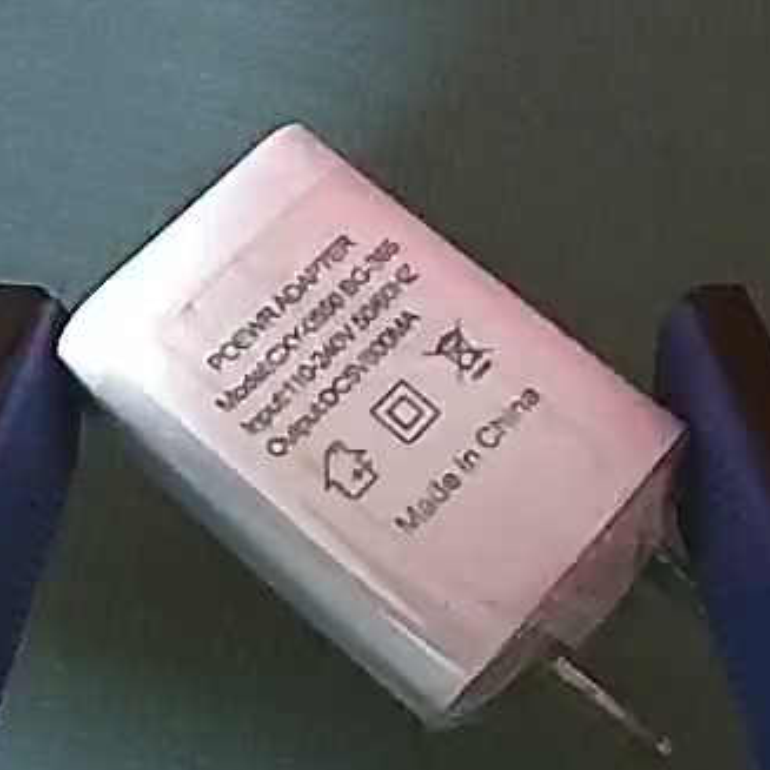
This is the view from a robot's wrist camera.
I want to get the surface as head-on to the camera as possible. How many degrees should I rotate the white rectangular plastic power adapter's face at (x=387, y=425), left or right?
Turn it 2° left.
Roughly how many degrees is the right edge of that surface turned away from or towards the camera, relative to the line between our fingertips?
1° away.
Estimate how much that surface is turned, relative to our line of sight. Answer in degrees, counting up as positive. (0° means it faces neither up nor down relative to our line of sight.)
13
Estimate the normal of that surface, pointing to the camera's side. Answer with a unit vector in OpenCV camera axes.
(0.04, -0.26, -0.97)
